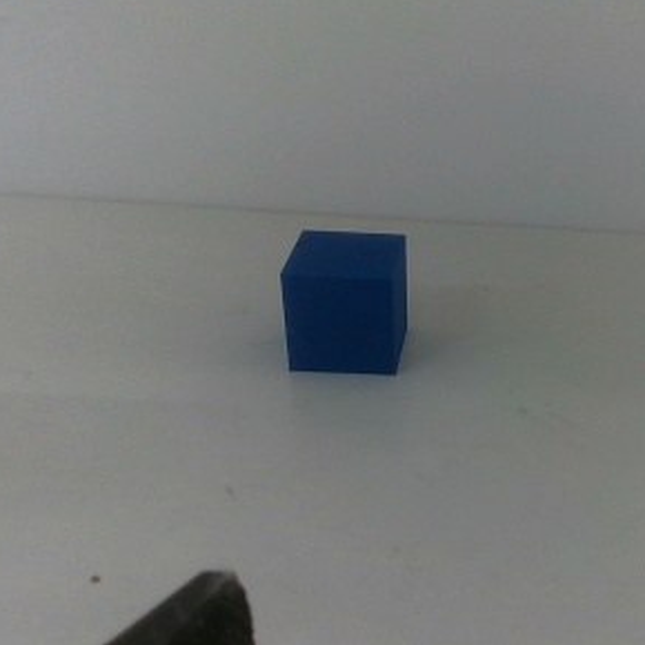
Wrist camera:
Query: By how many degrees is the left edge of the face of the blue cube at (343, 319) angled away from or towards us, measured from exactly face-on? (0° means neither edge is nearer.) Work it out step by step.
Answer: Normal (right, down, forward): [-0.14, 0.52, -0.84]
Result: 8 degrees away
